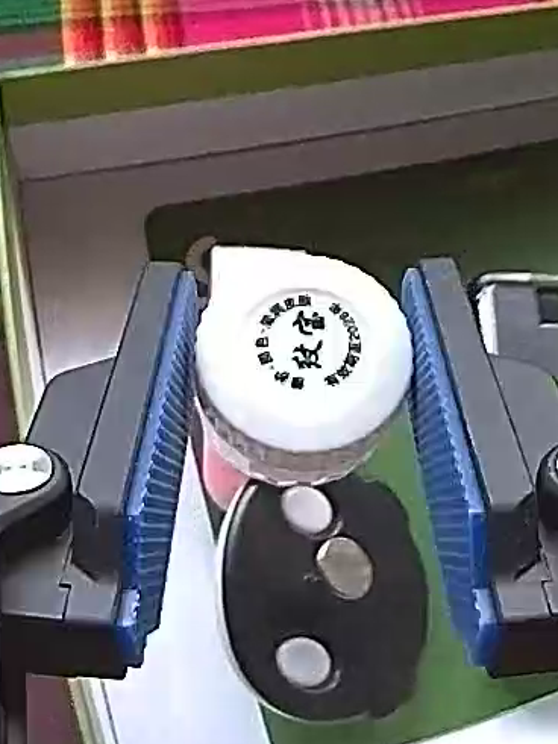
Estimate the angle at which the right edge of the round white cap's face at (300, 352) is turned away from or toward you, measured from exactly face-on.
away by 1 deg

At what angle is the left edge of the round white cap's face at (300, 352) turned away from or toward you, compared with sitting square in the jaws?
away by 1 deg

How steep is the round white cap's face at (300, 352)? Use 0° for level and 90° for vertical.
6 deg

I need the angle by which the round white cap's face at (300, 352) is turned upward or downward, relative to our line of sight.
up by 23 deg

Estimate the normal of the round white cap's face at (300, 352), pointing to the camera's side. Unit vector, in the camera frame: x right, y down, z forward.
[-0.01, -0.37, -0.93]

